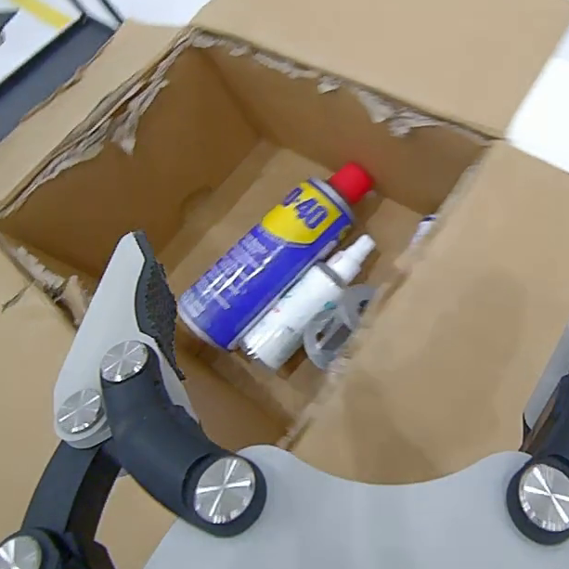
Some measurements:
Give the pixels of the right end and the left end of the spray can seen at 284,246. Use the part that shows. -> 365,171 and 193,332
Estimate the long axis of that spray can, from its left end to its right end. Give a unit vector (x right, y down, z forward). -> [0.71, -0.70, -0.11]
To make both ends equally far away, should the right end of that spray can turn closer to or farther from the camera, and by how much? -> turn it 4 degrees farther from the camera
